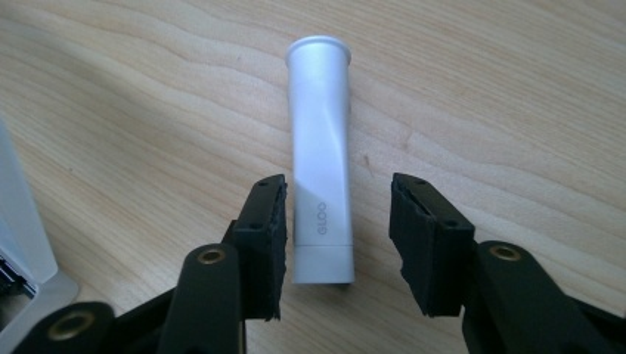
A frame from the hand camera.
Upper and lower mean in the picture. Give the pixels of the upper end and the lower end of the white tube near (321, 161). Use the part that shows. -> (320, 35) and (322, 282)
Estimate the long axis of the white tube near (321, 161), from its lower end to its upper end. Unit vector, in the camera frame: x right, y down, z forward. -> x=0.00, y=-0.96, z=0.27
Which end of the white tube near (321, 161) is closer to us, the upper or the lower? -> lower
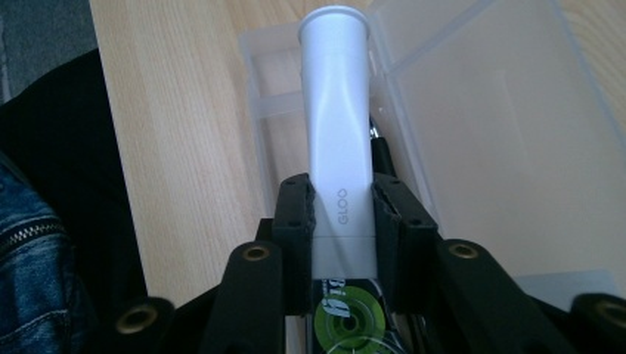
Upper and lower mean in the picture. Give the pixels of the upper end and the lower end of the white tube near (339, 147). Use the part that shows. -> (330, 6) and (347, 278)
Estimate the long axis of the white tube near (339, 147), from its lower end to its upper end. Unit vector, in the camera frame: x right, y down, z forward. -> x=-0.04, y=-0.98, z=0.17
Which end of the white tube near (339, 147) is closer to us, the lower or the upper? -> lower
